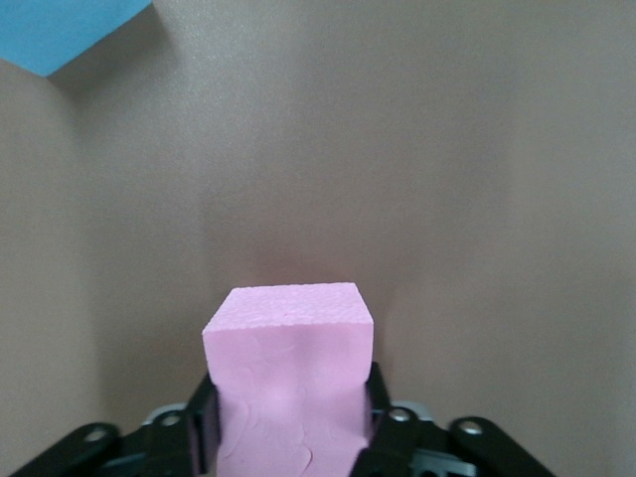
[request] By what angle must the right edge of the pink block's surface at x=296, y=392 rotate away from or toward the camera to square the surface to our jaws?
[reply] turn it toward the camera by 2 deg
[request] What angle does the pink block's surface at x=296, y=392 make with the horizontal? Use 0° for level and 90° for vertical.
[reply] 4 deg
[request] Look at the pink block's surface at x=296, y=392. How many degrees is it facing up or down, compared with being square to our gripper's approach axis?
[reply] down by 5 deg
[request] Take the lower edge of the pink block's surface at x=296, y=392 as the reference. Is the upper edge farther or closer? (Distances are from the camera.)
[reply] closer
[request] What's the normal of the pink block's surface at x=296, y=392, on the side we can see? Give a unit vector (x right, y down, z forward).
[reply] [0.04, 0.20, -0.98]
